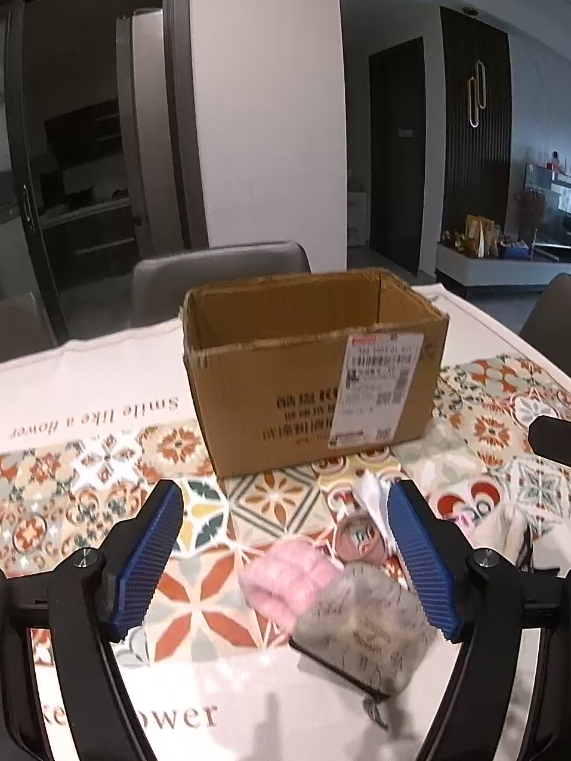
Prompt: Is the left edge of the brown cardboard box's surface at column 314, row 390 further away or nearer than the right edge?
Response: nearer

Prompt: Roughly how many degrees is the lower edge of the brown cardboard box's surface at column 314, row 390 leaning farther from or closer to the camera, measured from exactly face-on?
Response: 38° farther

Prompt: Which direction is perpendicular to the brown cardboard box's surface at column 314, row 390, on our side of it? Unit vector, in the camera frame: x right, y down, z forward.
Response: (0.21, 0.57, -0.80)

